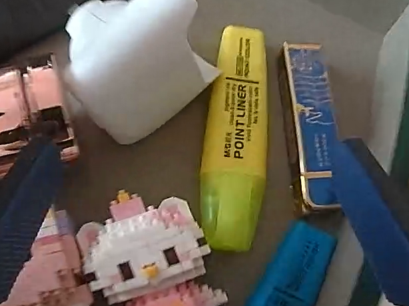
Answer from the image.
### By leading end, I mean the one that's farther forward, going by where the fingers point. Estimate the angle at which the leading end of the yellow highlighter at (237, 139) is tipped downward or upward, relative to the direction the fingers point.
38 degrees upward

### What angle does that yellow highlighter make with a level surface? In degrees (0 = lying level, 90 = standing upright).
3 degrees

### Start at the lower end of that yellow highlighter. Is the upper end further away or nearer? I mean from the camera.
Further away

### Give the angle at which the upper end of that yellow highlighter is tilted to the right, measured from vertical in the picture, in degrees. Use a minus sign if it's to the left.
5

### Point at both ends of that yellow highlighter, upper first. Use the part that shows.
(245, 26) and (227, 250)

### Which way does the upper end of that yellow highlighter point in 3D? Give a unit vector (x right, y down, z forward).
(0.11, -0.92, 0.37)

